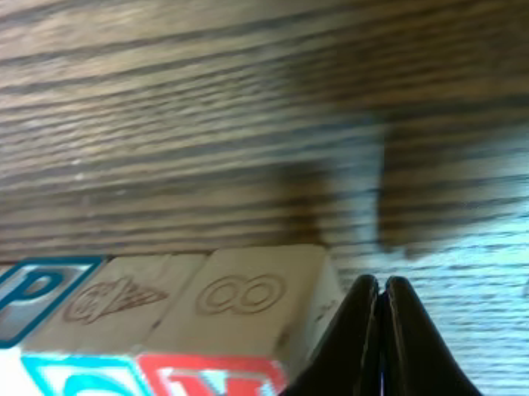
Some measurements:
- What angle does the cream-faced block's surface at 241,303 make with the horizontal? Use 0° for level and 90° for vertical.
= 88 degrees
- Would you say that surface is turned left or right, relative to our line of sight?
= left
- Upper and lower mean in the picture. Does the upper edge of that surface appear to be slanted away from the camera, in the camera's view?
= yes
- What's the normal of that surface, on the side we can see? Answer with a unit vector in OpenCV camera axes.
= [-0.30, -0.82, -0.48]
